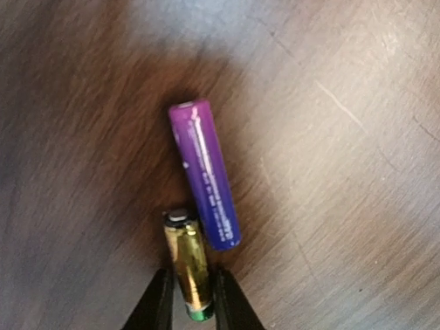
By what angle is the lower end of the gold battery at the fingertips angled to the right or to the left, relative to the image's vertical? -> 13 degrees right.
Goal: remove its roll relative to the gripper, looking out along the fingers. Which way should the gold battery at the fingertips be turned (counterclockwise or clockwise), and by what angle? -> Turn it 10 degrees CW.
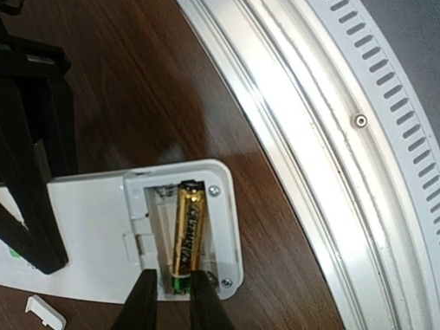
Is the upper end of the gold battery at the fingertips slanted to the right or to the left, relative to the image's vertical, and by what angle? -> 8 degrees right.
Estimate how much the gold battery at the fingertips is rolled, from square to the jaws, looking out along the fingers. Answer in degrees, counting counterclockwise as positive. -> -6
